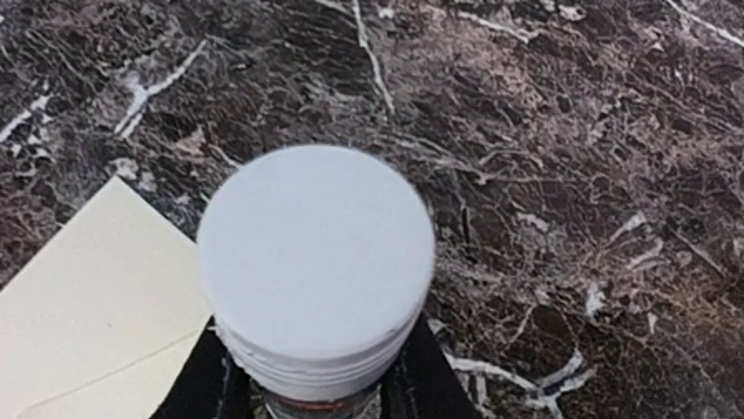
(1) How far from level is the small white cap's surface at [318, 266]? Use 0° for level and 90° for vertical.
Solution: 6°.
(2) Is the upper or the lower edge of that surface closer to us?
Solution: Lower.
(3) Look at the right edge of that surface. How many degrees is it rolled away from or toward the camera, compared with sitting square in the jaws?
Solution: Away by 2°.
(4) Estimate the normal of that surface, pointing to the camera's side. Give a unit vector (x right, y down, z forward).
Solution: (0.11, -0.26, -0.96)
